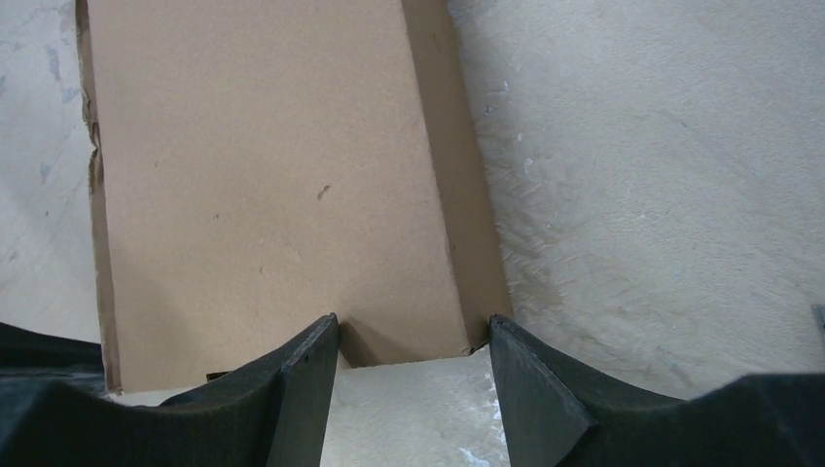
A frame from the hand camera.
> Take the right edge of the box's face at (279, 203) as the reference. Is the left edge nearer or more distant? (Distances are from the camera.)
More distant
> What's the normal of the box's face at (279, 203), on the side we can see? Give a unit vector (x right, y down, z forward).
x=-0.45, y=-0.05, z=-0.89
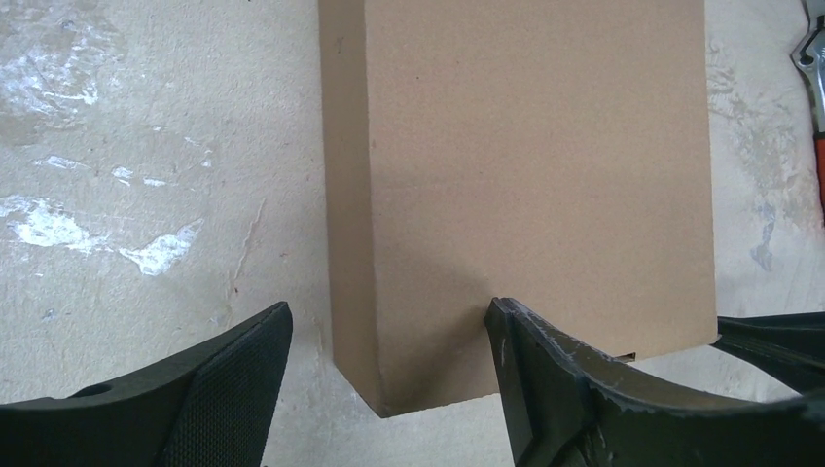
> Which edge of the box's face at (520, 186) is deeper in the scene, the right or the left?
The right edge
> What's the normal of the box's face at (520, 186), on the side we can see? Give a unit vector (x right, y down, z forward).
x=0.38, y=-0.02, z=-0.92
